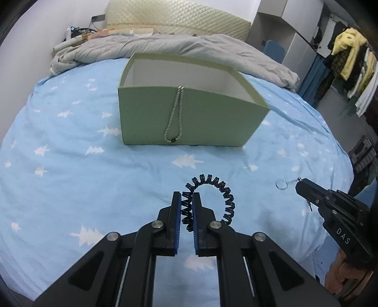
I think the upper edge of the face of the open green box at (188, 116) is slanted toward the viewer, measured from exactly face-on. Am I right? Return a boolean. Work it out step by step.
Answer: Normal (right, down, forward): [0.18, 0.77, -0.61]
Result: true
